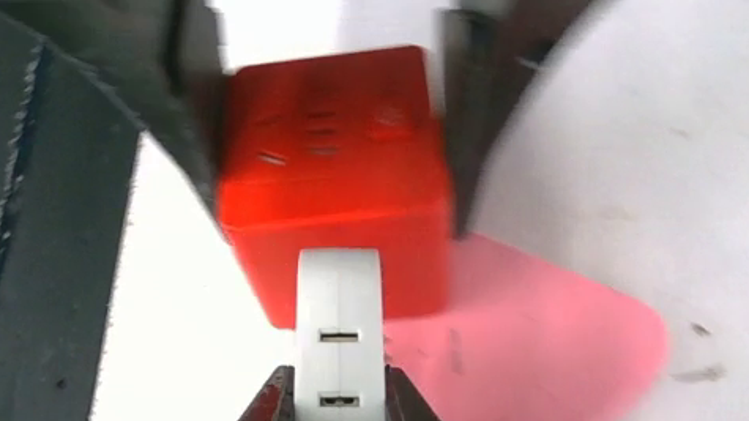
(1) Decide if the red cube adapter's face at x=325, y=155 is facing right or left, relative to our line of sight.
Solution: left
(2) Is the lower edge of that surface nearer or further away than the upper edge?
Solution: nearer
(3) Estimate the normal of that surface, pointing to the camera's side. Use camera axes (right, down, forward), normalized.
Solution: (-0.10, -0.57, -0.82)
